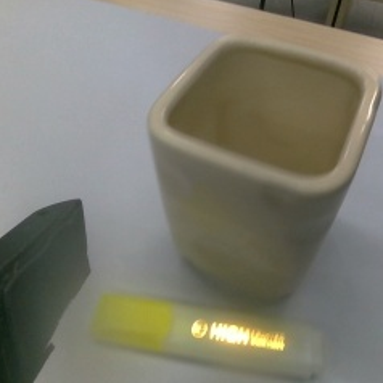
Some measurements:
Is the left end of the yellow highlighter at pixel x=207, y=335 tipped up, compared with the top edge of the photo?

yes

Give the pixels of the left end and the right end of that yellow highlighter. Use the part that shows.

x=95, y=313 and x=323, y=358

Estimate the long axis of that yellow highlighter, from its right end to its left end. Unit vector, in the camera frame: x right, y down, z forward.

(-0.98, -0.19, 0.05)

